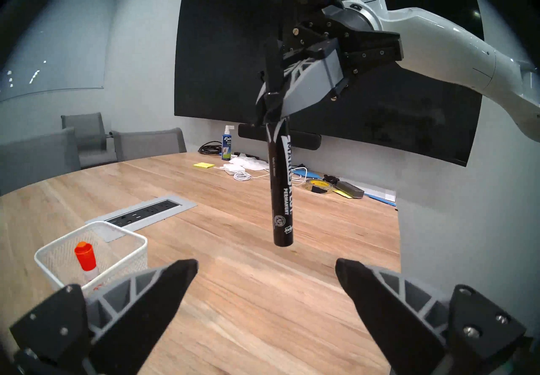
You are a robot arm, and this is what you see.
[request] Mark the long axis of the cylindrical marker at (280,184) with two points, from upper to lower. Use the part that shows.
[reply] (277,118) and (283,246)
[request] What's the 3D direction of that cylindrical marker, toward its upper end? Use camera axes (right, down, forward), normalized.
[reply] (-0.06, -0.96, -0.28)
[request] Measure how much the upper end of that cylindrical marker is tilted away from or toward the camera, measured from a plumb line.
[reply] 1 degree away
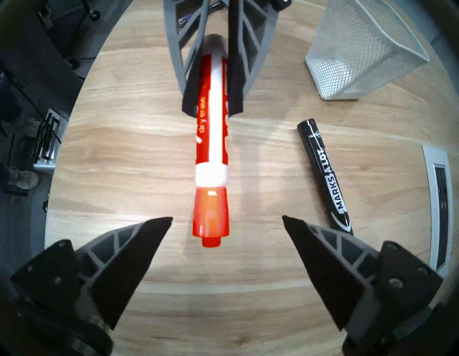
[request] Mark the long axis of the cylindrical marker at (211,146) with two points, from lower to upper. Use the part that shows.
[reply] (210,247) and (214,34)
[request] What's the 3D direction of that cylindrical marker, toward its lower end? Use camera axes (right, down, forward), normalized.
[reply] (0.01, 0.99, -0.15)
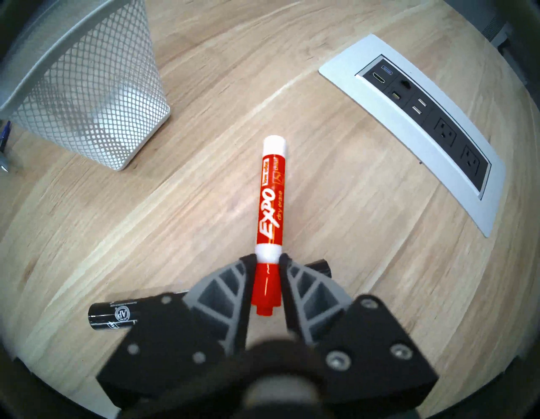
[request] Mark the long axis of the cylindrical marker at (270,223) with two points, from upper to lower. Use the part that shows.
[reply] (276,135) and (264,315)
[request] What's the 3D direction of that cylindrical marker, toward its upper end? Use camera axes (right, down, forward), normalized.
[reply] (0.07, -0.96, 0.26)
